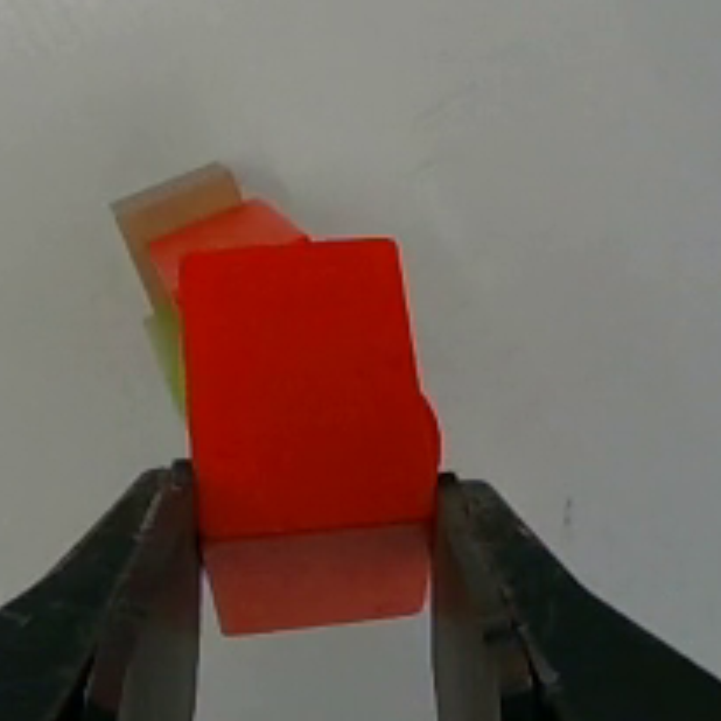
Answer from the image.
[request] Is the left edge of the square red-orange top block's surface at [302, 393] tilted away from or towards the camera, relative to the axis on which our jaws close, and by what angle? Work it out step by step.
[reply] Normal (right, down, forward): x=0.10, y=-0.36, z=-0.93
Line between the fingertips: x=1.00, y=-0.01, z=0.01
Result: 5 degrees towards the camera
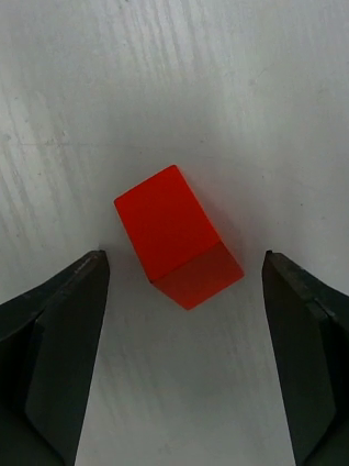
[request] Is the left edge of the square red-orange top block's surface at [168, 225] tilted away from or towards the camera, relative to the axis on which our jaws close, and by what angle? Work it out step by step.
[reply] Normal (right, down, forward): x=-0.32, y=-0.41, z=-0.85
Line between the fingertips: x=1.00, y=0.00, z=-0.04
Result: 16 degrees away from the camera
